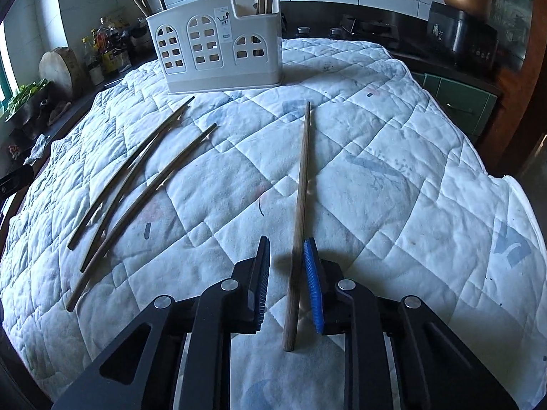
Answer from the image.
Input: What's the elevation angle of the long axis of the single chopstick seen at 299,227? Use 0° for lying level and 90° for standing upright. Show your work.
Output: Ends: lower 287,351; upper 307,101
Axis, upper to lower (right, down, forward): [-0.13, 0.82, -0.55]
Up: [-0.09, -0.57, -0.82]
Result: 0°
